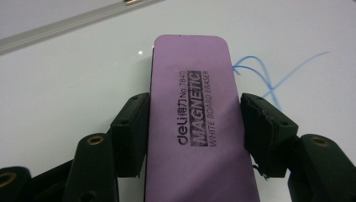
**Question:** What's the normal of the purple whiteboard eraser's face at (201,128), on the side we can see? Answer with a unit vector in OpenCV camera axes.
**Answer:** [0.05, -0.46, -0.89]

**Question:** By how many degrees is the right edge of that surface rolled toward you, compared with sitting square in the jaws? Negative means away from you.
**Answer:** -3

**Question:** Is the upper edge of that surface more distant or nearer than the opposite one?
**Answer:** More distant.

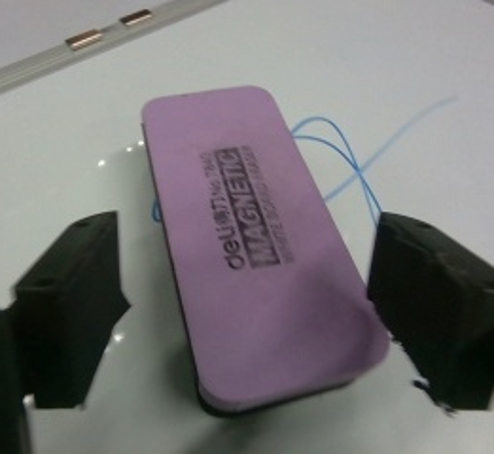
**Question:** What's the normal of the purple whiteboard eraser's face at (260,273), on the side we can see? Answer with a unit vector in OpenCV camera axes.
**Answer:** [0.12, -0.57, -0.81]

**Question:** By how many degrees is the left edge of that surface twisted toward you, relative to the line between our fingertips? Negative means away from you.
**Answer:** 3

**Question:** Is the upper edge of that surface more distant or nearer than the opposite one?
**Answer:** More distant.

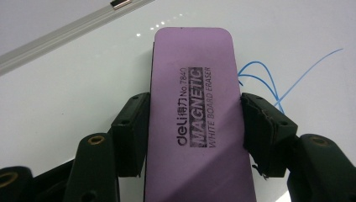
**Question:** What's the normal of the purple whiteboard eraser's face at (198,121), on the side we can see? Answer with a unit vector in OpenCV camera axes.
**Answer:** [0.02, -0.36, -0.93]

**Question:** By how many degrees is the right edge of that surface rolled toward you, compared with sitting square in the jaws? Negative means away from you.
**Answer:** -1

